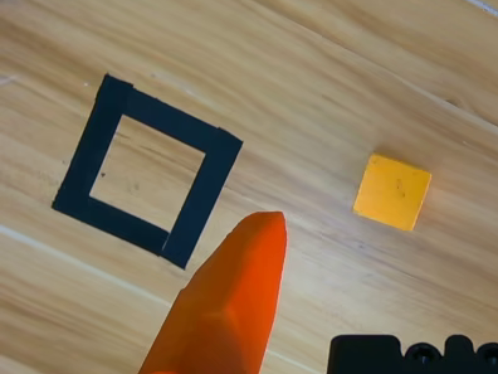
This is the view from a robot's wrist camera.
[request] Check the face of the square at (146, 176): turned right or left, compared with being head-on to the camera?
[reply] Left.
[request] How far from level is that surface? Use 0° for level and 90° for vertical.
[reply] 0 degrees.
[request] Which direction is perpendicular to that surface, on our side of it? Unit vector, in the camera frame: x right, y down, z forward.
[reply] (-0.27, 0.12, -0.95)
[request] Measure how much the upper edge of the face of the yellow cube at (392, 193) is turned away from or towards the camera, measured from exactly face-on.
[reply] 8 degrees towards.
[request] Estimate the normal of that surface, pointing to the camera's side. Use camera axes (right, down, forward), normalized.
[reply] (-0.27, 0.12, -0.95)
